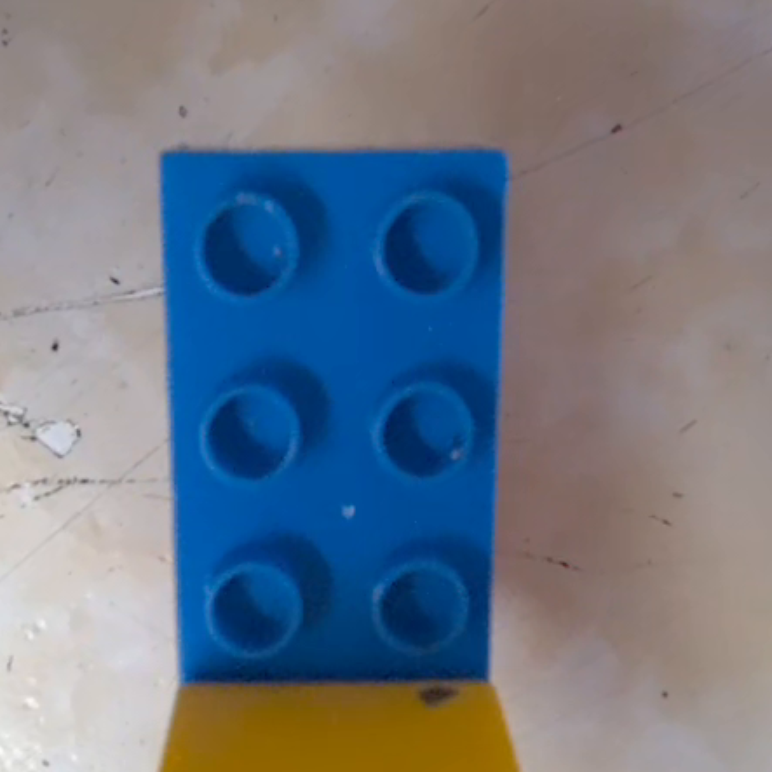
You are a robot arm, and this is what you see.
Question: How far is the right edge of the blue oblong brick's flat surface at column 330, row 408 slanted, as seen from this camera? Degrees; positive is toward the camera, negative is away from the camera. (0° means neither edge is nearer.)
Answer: -1

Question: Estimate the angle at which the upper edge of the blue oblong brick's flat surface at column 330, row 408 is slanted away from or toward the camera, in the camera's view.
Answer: toward the camera by 11°

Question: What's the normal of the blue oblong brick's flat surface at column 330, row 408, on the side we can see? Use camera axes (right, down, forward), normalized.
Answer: [0.07, 0.18, -0.98]

